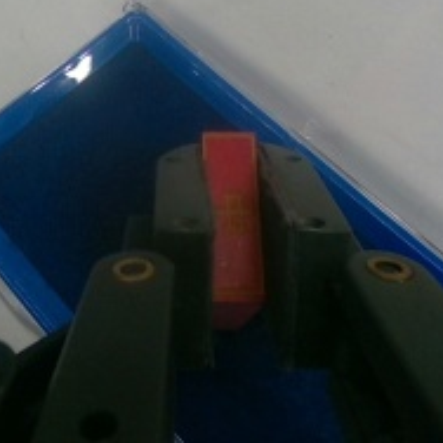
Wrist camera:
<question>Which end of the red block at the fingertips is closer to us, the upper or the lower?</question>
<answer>the lower end</answer>
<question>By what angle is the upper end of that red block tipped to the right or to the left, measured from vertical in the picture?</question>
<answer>to the left by 3°</answer>
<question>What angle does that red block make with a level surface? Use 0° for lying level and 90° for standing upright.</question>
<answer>7°</answer>
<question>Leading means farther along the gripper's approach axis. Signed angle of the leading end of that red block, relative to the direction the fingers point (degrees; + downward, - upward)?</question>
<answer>-41</answer>
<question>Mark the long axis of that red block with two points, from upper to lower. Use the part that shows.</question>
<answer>(231, 131) and (242, 328)</answer>
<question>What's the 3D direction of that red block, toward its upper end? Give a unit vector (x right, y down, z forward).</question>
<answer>x=-0.03, y=-0.91, z=0.41</answer>
